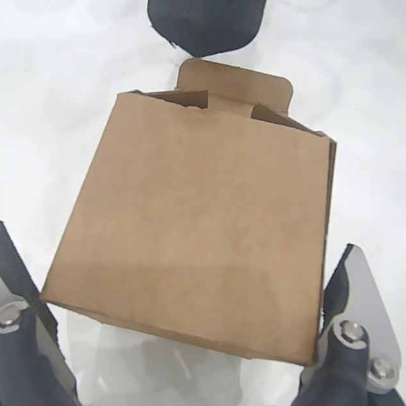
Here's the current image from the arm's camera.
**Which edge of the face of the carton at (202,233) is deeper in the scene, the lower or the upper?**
Upper.

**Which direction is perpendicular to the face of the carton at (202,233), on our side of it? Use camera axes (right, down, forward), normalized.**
(0.09, -0.43, -0.90)

